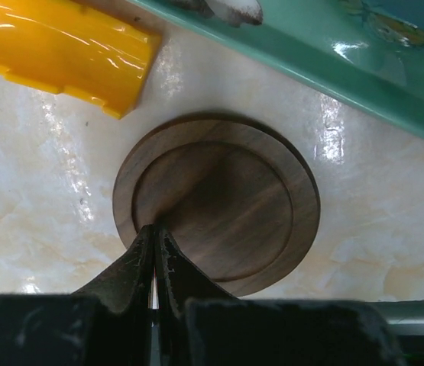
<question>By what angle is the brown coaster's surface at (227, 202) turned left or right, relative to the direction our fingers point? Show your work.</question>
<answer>Normal (right, down, forward): (-0.08, 0.40, -0.91)
Fingers: (-0.10, -0.76, 0.64)
Result: Left by 14°.</answer>
